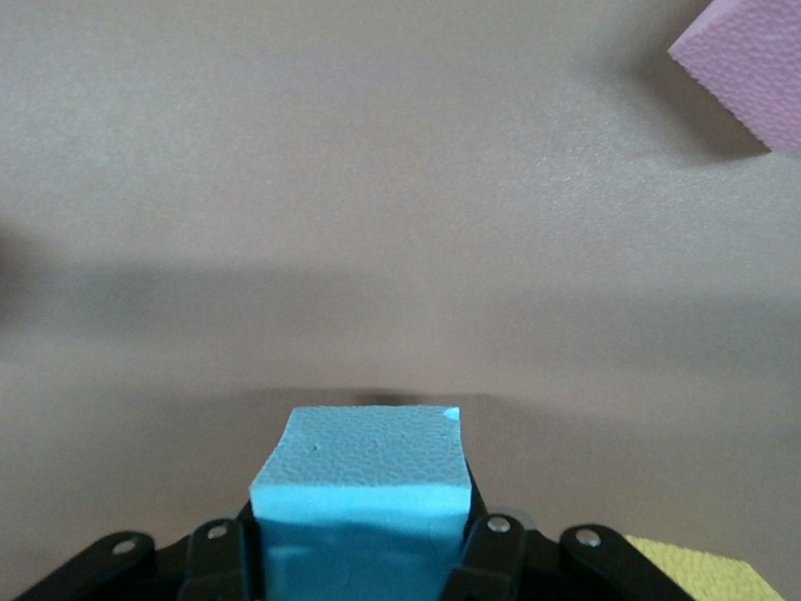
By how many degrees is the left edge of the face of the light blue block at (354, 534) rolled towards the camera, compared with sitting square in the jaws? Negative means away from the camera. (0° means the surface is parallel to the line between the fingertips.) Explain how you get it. Normal (right, down, forward): [-0.03, 0.18, -0.98]
Line between the fingertips: [1.00, -0.01, 0.00]
Result: -2
